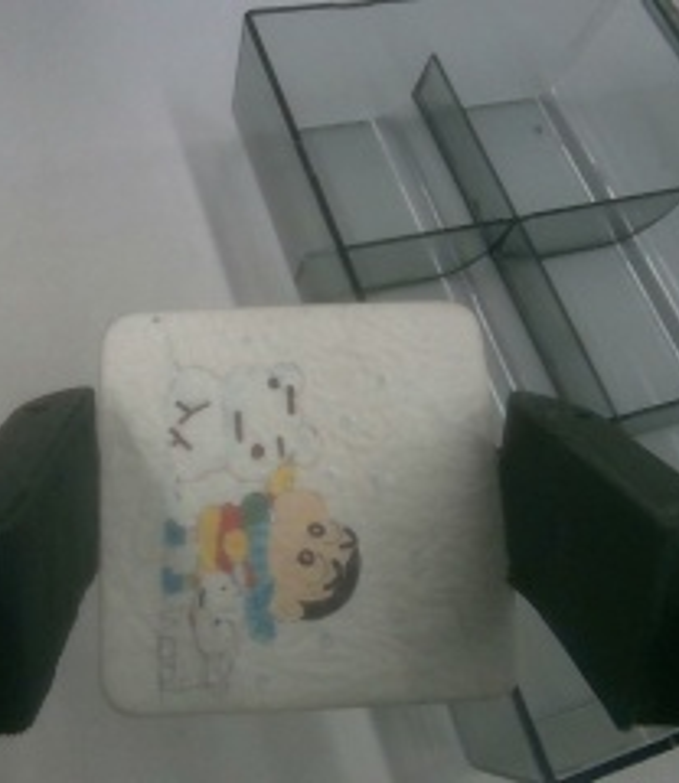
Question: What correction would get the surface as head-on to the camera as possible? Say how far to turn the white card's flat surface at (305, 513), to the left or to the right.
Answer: turn it left by 6 deg

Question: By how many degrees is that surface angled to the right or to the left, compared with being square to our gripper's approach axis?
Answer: right by 1 deg

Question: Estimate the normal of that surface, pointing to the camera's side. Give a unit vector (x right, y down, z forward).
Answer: x=0.16, y=-0.20, z=-0.97

